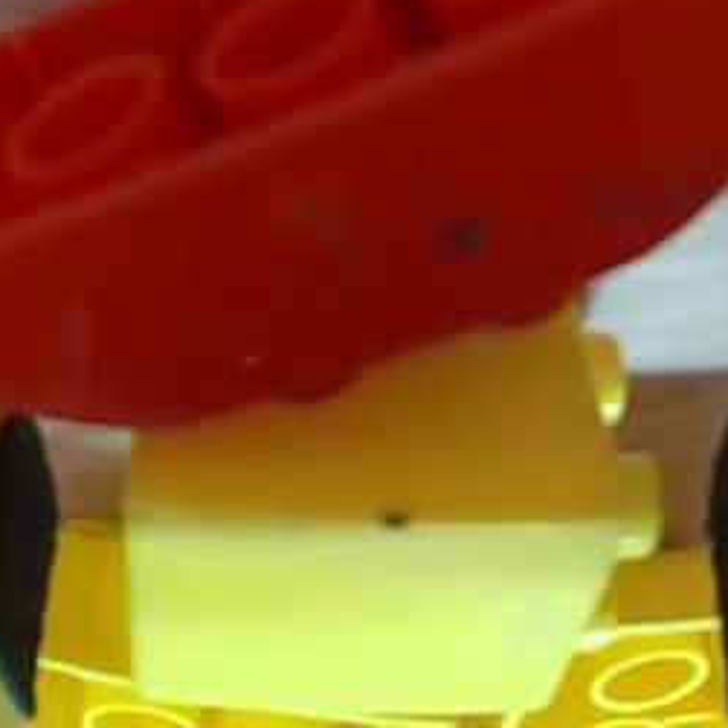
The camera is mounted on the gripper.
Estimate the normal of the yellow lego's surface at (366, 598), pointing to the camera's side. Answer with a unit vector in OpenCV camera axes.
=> (0.04, 0.68, -0.73)
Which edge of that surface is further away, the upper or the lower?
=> Lower.
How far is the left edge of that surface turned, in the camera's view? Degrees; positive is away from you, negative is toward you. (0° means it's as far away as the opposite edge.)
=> -4
